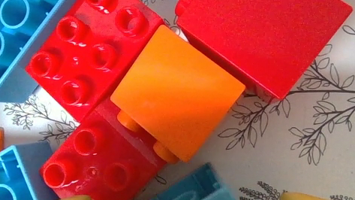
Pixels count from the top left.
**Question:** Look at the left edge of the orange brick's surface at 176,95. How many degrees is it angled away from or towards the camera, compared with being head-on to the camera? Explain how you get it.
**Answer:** Normal (right, down, forward): x=-0.22, y=-0.02, z=-0.98
Result: 13° away from the camera.

